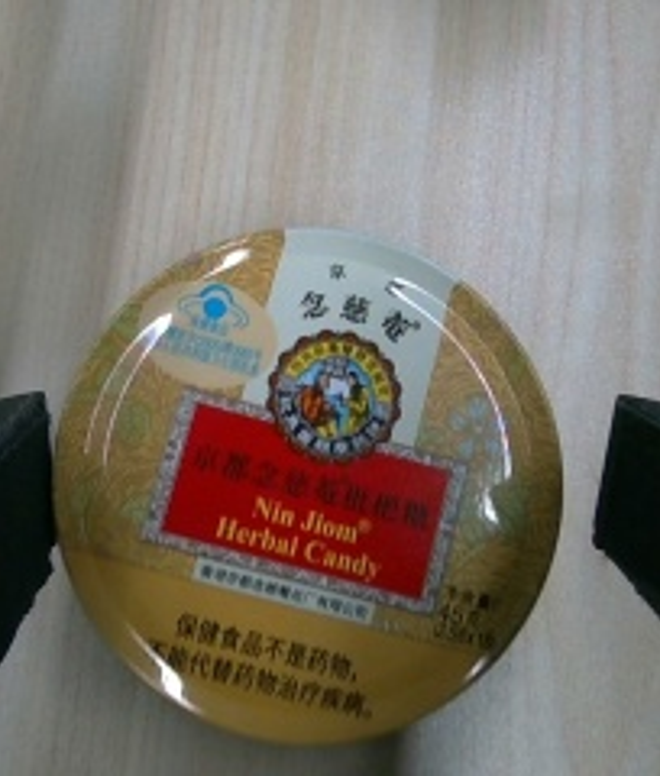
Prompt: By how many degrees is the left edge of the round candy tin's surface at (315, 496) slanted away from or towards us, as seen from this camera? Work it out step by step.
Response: Normal (right, down, forward): (0.15, -0.11, -0.98)
Result: towards by 7°

